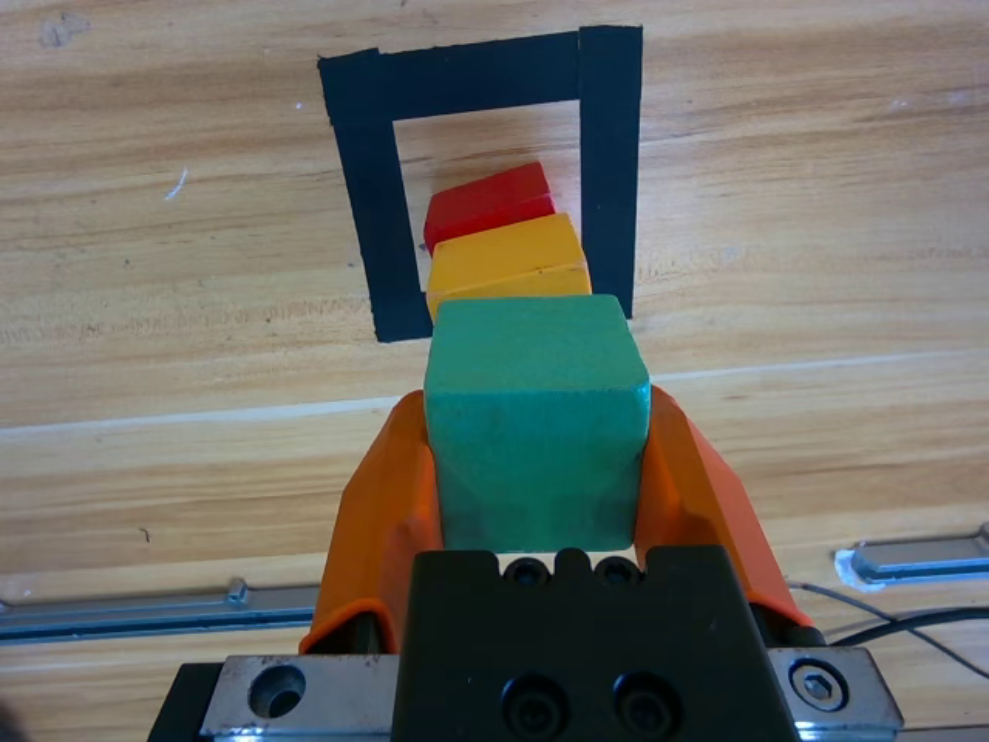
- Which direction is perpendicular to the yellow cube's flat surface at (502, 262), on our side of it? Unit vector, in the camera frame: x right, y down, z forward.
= [-0.25, -0.77, -0.59]
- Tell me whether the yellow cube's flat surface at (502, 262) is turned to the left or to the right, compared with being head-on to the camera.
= left
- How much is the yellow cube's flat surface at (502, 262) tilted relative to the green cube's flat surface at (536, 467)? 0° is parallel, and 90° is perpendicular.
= 81°
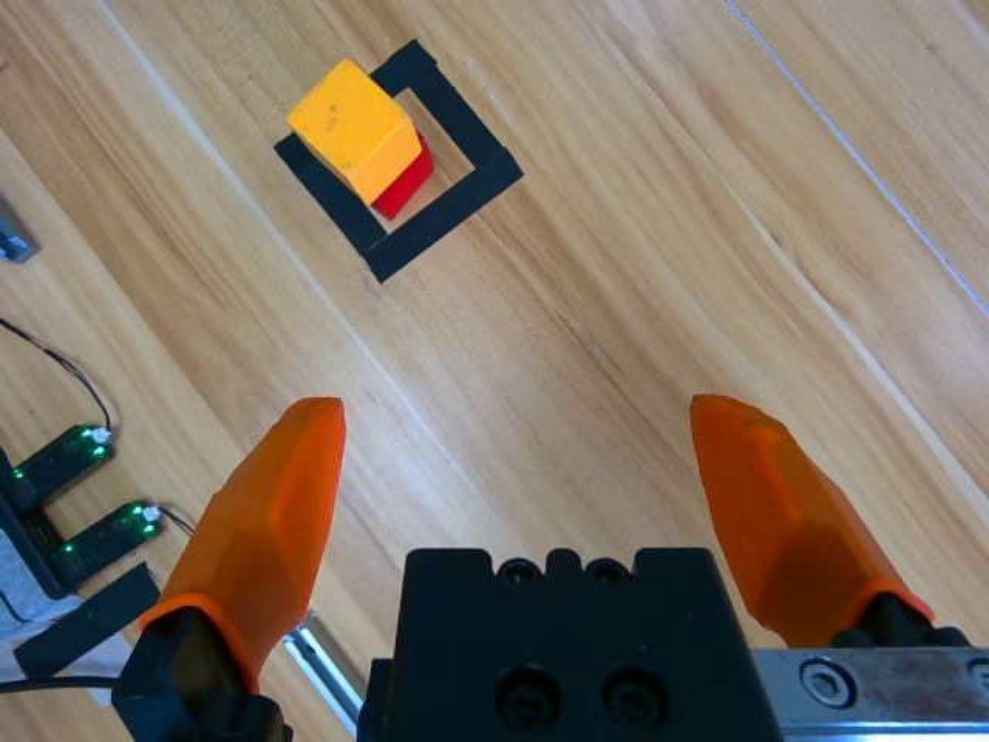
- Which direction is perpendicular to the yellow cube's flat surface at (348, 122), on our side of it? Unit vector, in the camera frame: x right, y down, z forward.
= [-0.02, -0.08, -1.00]
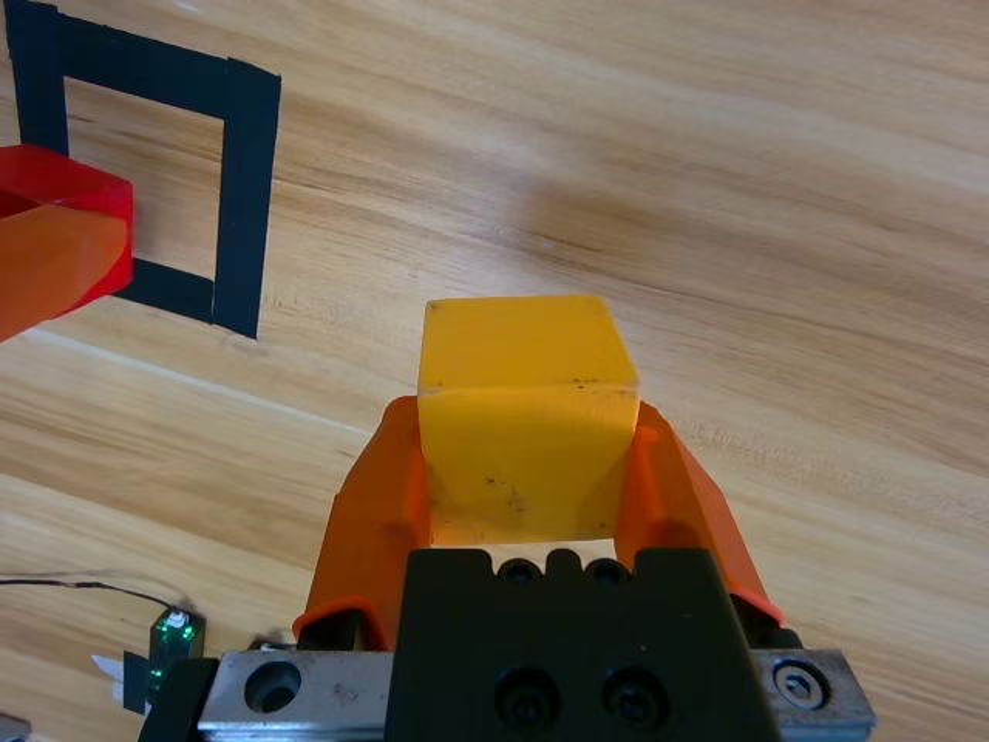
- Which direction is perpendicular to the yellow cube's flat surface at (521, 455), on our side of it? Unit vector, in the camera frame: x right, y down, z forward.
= [0.02, 0.50, -0.86]
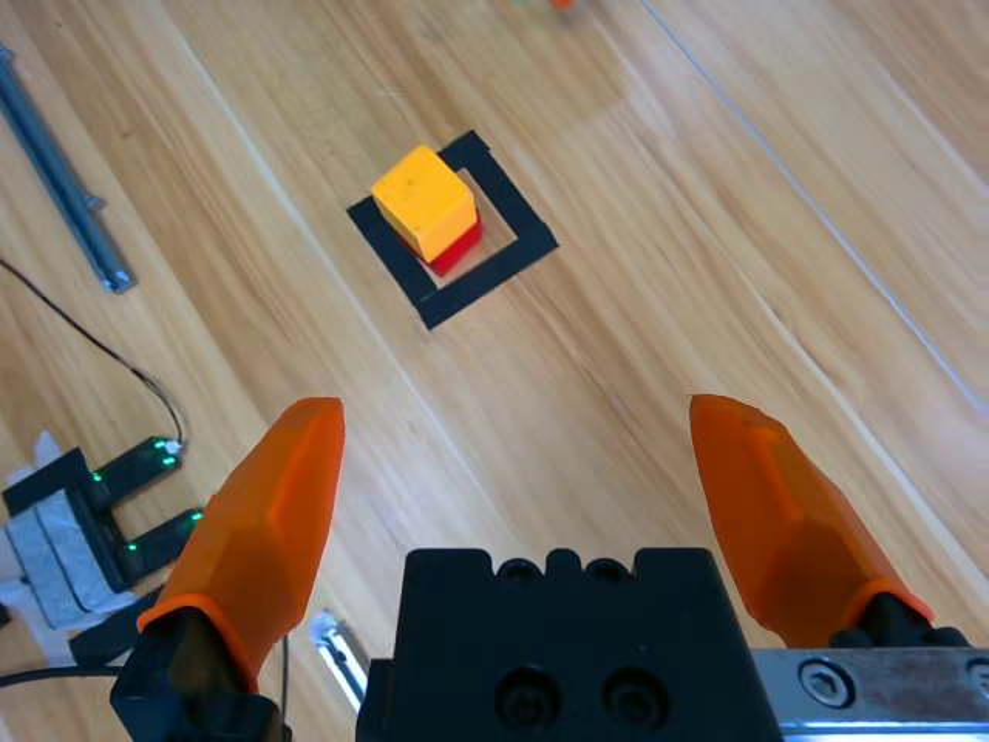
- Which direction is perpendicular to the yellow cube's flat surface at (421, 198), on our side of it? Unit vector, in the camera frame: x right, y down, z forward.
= [-0.02, -0.19, -0.98]
